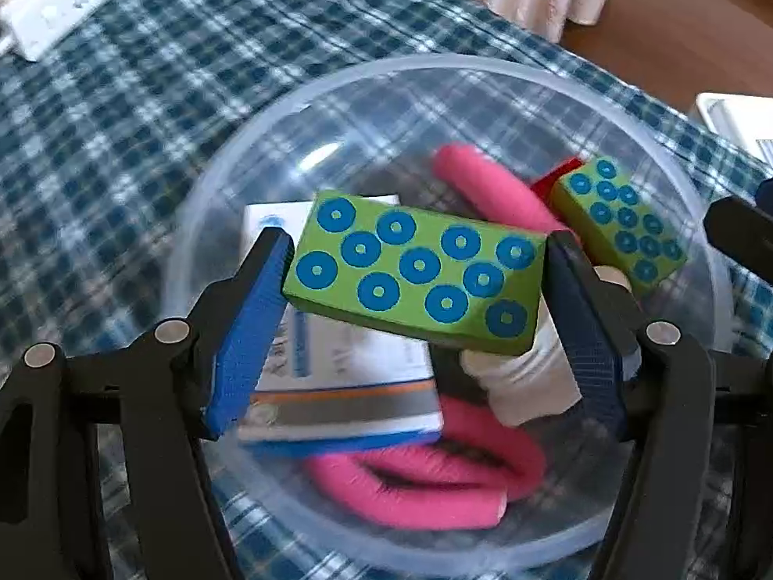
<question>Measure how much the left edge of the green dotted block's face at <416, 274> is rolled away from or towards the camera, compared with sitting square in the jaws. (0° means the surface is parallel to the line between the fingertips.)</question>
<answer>0 deg.</answer>
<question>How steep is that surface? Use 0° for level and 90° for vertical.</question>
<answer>3 deg.</answer>
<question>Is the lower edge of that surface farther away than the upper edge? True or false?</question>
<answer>False.</answer>
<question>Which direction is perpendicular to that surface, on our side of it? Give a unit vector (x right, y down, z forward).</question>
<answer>(-0.04, -0.33, -0.94)</answer>
